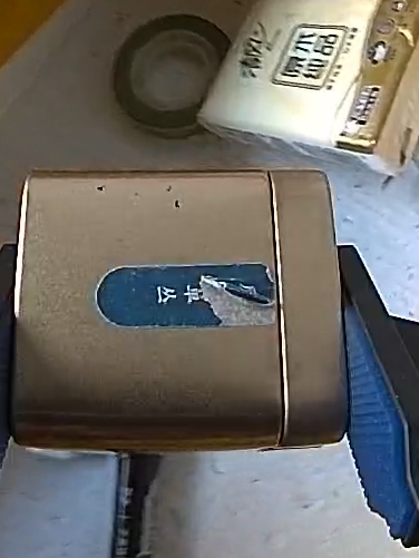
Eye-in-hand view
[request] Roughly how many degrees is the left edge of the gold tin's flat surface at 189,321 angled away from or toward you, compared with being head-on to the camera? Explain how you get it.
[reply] Normal (right, down, forward): x=0.06, y=-0.27, z=-0.96
Result: Toward by 2°
